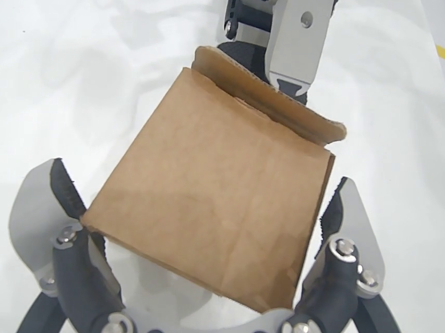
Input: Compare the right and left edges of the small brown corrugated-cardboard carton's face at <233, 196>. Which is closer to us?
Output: left
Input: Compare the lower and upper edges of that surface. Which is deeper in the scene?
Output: upper
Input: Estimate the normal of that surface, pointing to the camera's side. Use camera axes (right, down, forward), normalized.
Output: x=0.30, y=-0.30, z=-0.90
